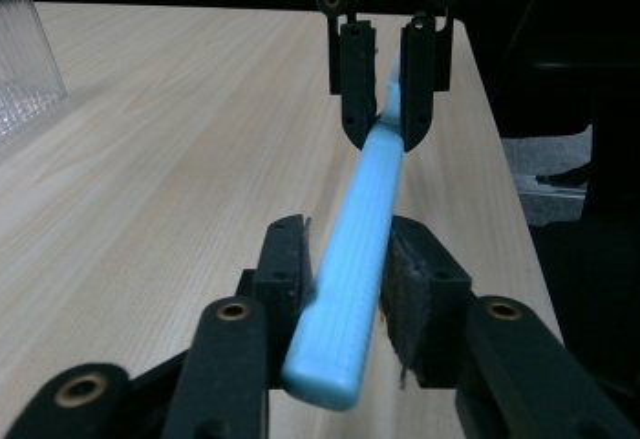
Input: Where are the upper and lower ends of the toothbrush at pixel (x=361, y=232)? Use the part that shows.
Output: (x=407, y=59) and (x=315, y=405)
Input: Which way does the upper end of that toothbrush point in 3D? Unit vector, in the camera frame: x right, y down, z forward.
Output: [0.26, -0.66, 0.71]
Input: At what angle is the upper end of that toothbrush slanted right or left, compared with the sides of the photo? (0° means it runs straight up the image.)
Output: Right by 15 degrees.
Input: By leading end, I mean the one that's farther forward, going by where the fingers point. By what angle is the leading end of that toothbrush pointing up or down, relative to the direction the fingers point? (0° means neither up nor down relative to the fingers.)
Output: Up by 25 degrees.
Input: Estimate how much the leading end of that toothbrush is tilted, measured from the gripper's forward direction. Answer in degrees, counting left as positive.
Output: -17
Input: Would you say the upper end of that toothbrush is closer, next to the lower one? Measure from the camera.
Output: Nope.
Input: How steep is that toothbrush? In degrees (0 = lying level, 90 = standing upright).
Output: 1 degree.
